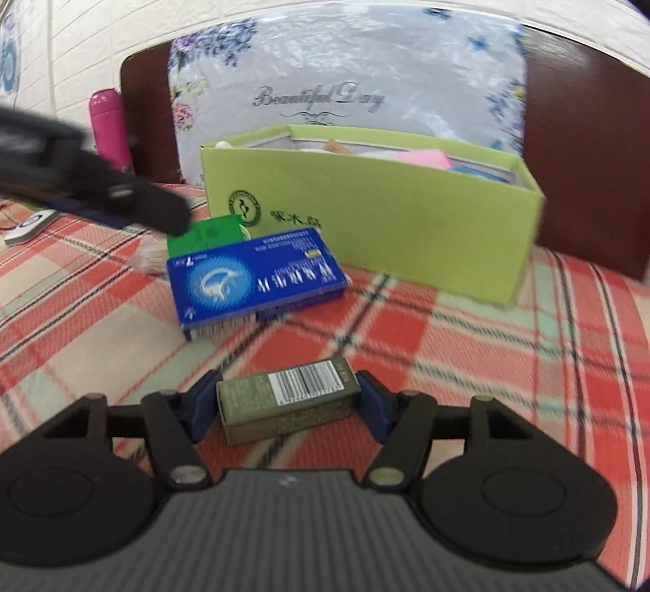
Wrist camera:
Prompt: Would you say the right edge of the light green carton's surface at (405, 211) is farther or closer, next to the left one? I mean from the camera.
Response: Closer

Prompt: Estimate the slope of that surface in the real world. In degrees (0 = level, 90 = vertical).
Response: 88°

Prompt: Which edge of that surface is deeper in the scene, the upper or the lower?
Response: The lower edge

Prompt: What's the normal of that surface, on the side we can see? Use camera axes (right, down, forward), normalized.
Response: (-0.44, 0.54, -0.72)

